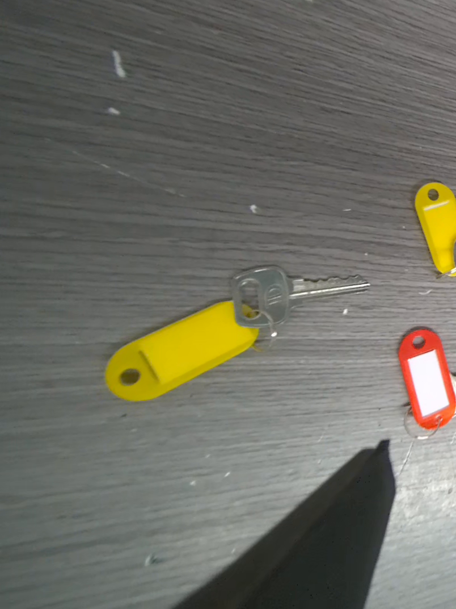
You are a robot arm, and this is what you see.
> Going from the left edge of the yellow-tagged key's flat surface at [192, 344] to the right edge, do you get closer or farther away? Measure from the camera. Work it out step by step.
Normal (right, down, forward): (-0.22, -0.04, -0.97)
Result: Closer
